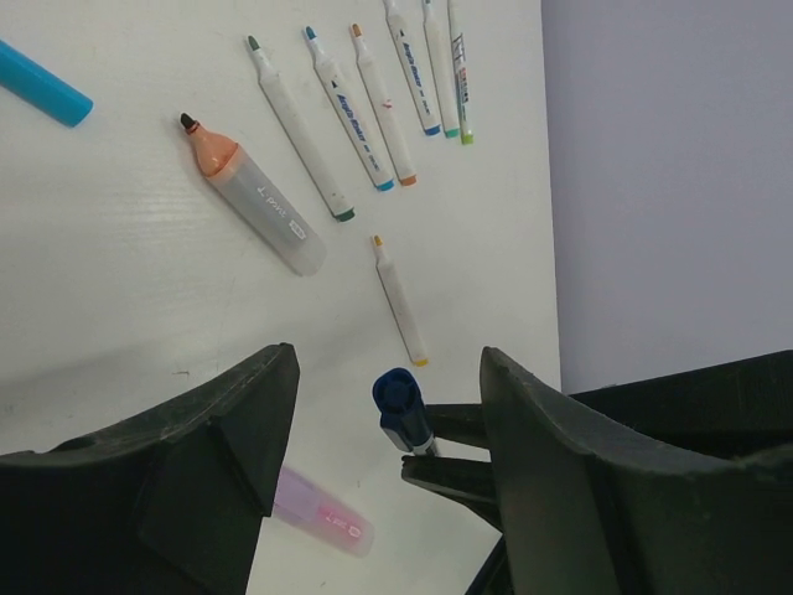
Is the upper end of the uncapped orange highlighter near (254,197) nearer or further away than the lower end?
nearer
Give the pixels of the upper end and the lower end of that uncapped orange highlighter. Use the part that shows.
(181,114) and (319,269)
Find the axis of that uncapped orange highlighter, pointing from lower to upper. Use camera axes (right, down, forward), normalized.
(-0.46, -0.59, -0.66)
